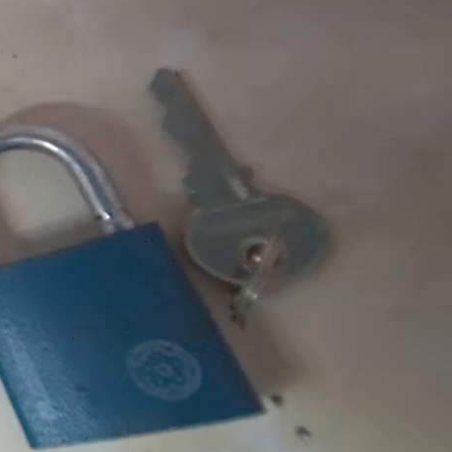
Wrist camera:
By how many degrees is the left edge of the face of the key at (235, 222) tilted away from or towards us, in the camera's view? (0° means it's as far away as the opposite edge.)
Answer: Towards us by 3 deg
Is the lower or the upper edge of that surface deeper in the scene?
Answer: The upper edge
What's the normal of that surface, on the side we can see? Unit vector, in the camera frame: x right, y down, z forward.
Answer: (0.05, -0.14, -0.99)
